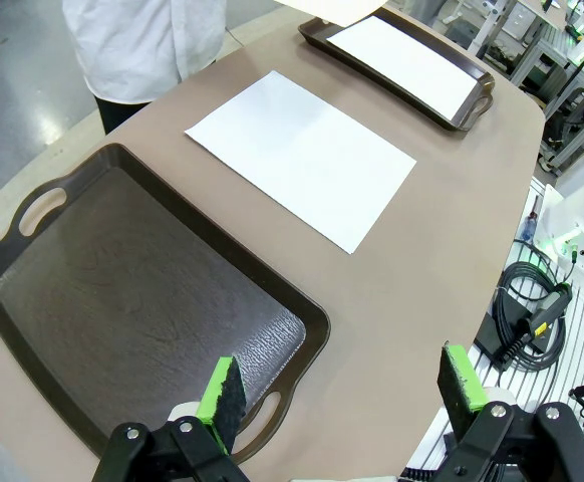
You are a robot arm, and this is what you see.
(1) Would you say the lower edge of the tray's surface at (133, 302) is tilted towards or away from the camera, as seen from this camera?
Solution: Towards
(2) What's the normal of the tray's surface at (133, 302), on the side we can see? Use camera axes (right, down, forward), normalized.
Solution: x=0.15, y=-0.43, z=-0.89
